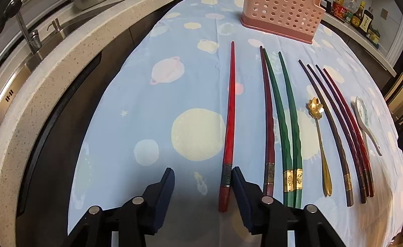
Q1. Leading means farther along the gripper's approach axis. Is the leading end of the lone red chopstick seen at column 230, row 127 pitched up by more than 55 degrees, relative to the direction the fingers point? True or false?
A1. false

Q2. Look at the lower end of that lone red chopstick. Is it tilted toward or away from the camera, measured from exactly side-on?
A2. toward

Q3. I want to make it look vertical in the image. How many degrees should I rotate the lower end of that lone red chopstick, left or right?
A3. turn it 4 degrees right

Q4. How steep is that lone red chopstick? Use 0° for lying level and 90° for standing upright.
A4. 0 degrees

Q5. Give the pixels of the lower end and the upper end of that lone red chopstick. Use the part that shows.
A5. column 222, row 212 and column 232, row 41

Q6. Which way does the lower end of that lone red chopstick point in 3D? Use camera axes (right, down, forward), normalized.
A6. [-0.15, 0.84, -0.51]

